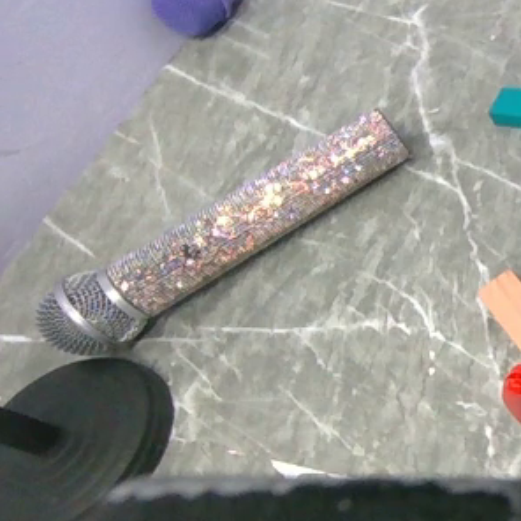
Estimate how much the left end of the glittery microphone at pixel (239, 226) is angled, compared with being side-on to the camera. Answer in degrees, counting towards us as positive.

-8

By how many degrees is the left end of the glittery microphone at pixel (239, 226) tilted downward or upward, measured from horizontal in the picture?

Downward by 32 degrees.

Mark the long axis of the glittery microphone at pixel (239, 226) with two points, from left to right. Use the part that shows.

(50, 342) and (393, 130)

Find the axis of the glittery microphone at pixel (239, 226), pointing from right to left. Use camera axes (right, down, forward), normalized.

(-0.79, 0.60, 0.14)

